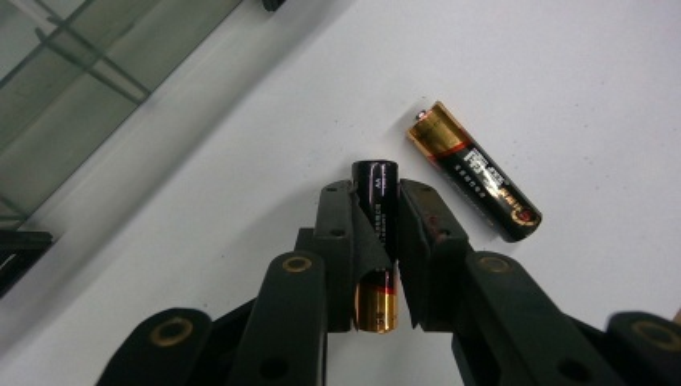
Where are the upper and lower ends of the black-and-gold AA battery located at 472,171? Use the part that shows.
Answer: 417,115 and 532,232
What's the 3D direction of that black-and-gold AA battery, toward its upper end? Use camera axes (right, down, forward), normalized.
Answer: (-0.70, -0.72, 0.02)
